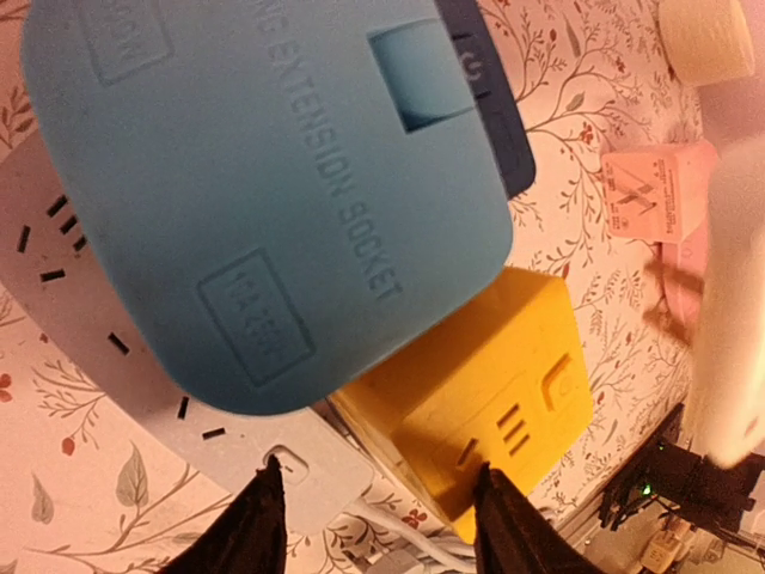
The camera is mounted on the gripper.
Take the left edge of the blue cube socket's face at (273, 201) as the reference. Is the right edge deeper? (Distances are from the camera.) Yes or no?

yes

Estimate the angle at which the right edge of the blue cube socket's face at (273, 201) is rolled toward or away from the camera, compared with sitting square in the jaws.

away by 28°

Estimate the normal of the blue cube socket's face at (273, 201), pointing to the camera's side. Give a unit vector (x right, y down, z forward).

x=0.46, y=0.15, z=-0.87

